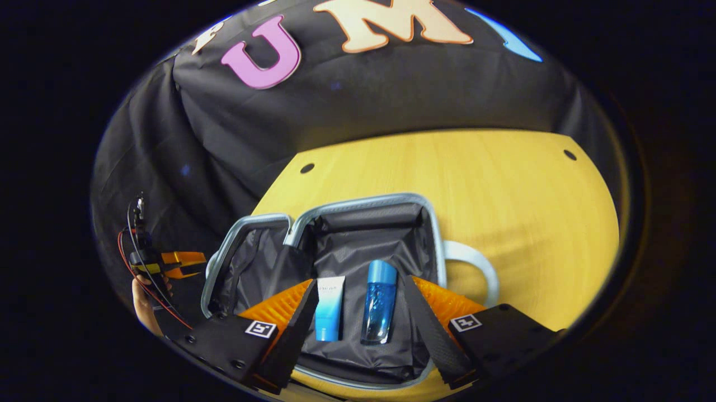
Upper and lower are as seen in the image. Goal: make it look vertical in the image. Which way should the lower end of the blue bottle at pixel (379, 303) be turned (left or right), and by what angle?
Turn it 7° right
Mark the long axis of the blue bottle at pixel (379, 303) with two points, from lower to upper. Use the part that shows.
(373, 345) and (383, 260)
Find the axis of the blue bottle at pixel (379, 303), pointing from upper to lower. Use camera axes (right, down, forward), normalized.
(-0.12, 0.81, -0.57)
